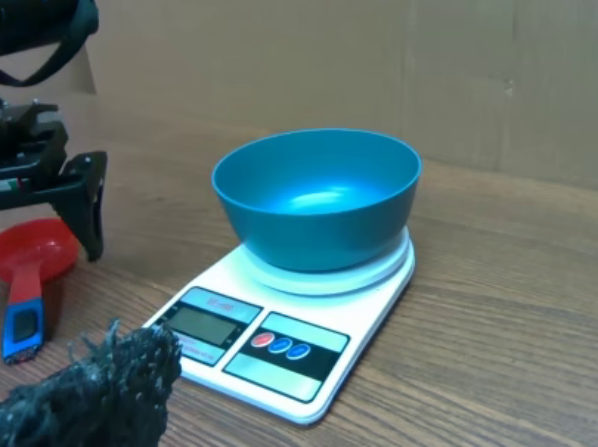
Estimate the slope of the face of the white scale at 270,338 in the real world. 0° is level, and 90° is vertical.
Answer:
6°
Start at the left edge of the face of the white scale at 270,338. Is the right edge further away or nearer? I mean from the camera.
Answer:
nearer
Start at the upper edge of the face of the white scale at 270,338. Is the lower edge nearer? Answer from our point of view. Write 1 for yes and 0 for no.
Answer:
1
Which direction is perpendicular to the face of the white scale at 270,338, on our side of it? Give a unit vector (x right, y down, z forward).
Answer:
x=-0.14, y=-0.81, z=-0.57
